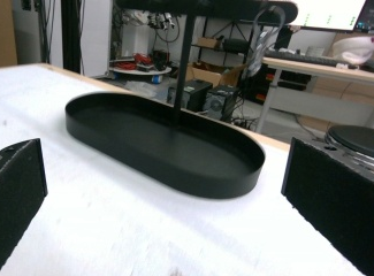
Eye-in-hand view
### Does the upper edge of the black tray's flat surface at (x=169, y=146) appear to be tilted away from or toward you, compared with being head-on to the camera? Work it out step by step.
Normal (right, down, forward): x=0.16, y=-0.87, z=-0.47
Result: away

